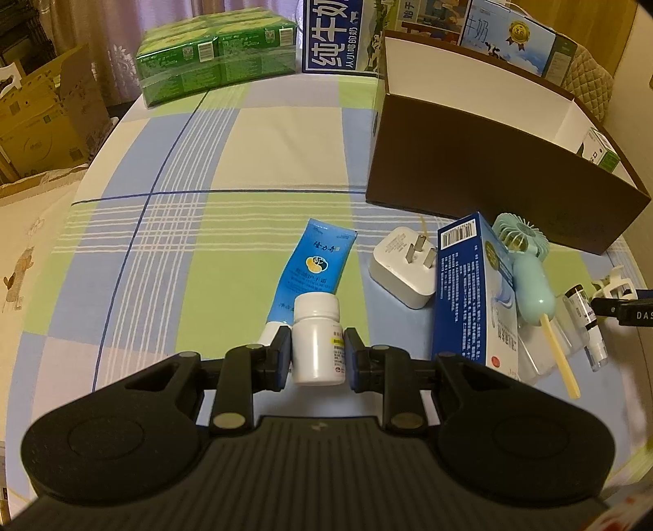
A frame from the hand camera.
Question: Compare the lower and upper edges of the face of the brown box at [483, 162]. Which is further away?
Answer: the lower edge

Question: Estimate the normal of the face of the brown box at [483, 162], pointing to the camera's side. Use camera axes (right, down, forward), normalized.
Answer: [-0.16, 0.84, -0.52]

